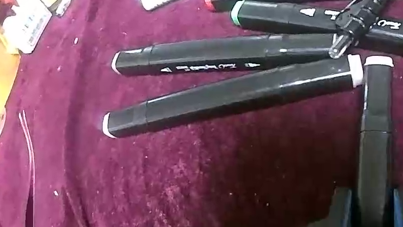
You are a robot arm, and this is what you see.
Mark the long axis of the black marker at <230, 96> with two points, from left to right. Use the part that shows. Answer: <102, 131> and <362, 68>
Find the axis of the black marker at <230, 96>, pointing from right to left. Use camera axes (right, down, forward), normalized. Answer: (-0.86, 0.20, 0.46)
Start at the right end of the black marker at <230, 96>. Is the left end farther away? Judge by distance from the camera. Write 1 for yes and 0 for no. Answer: 1
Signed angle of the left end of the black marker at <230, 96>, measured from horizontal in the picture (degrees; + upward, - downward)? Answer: -14
